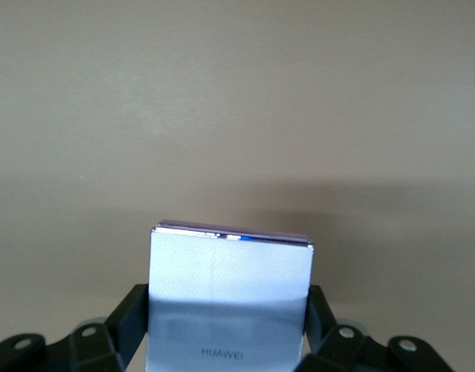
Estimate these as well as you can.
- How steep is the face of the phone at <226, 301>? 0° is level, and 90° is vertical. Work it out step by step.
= Normal (right, down, forward): (-0.07, 0.09, -0.99)
Up: (-0.06, 0.13, -0.99)
Result: 2°.
